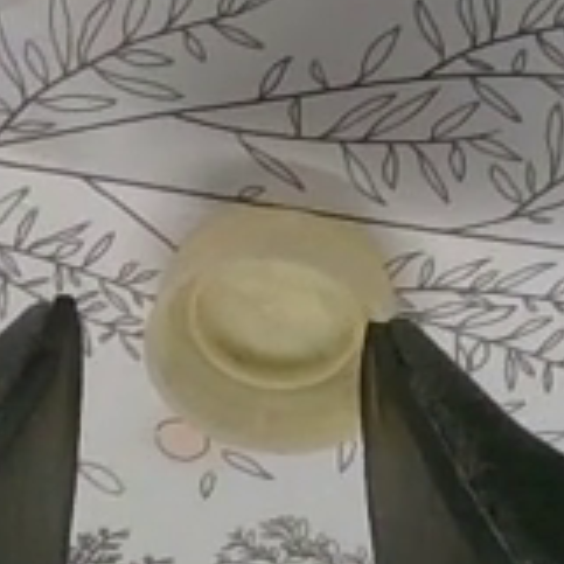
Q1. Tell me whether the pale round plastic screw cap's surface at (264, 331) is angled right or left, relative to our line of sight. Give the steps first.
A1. Normal (right, down, forward): [-0.12, 0.48, -0.87]
Result: left

